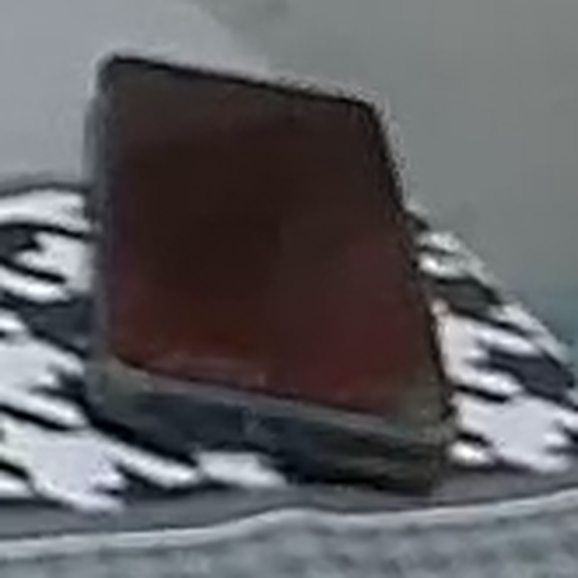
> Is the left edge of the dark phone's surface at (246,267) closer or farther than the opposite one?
Closer.
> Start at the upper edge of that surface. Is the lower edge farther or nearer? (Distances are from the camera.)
Nearer.
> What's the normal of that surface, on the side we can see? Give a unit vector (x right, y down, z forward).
(0.23, -0.86, -0.45)
